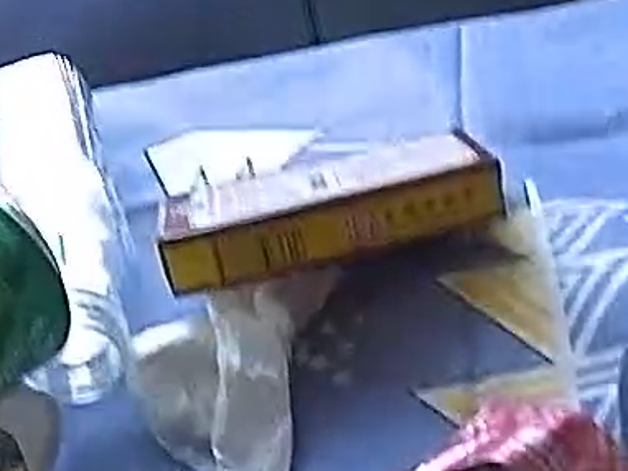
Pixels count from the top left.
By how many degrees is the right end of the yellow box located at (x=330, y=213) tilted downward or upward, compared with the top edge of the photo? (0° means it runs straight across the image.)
Upward by 14 degrees
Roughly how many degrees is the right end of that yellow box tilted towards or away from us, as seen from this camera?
Away from us by 3 degrees
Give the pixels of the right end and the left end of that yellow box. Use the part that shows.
(x=499, y=167) and (x=159, y=255)
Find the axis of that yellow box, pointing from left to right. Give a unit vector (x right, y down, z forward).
(0.97, -0.25, 0.04)
